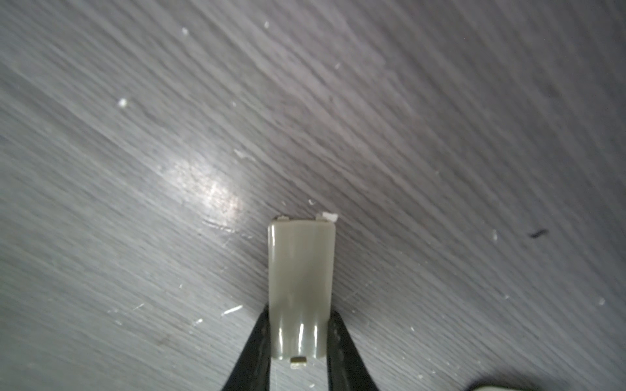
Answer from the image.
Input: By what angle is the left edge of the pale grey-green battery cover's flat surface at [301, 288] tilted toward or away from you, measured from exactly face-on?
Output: 3 degrees toward
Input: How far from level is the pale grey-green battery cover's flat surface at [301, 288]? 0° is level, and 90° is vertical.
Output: 10 degrees
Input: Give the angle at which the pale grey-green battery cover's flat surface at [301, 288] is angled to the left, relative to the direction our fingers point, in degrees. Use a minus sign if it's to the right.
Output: -1
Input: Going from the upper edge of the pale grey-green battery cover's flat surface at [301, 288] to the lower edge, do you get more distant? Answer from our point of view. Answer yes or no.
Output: yes
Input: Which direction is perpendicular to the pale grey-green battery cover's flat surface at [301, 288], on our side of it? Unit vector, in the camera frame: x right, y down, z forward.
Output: [0.09, 0.20, -0.98]
